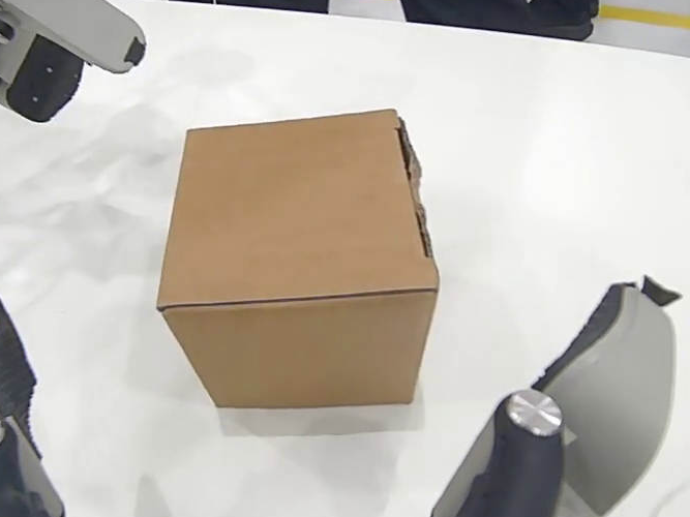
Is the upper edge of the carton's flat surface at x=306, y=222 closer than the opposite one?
no

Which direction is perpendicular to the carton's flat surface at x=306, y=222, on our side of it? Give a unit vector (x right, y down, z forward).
x=-0.07, y=-0.58, z=-0.81

